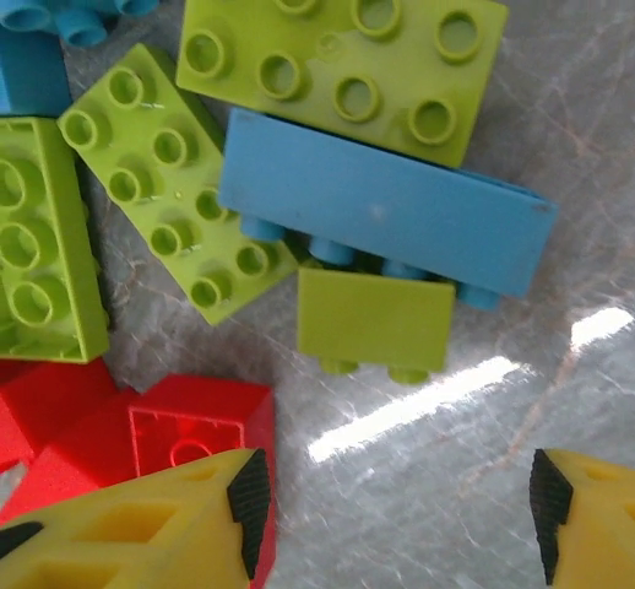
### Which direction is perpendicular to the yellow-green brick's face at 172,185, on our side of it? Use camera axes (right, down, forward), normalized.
x=-0.28, y=0.30, z=-0.91

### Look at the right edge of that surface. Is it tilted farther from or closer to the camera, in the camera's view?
closer

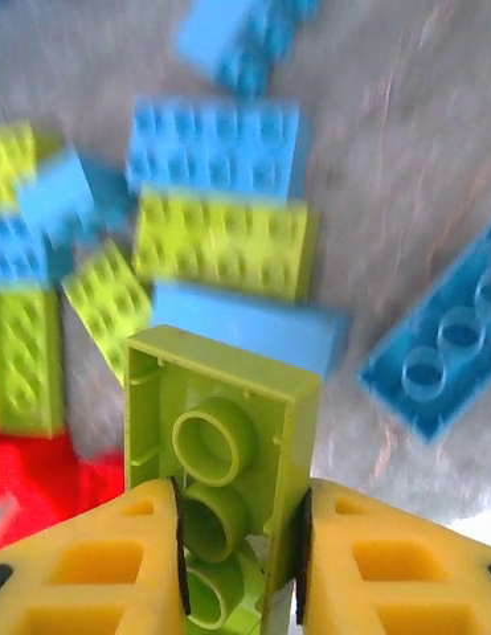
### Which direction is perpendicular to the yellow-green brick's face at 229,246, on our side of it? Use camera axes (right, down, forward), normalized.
x=-0.35, y=0.04, z=-0.94

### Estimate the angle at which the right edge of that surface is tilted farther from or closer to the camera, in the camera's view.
closer by 22°

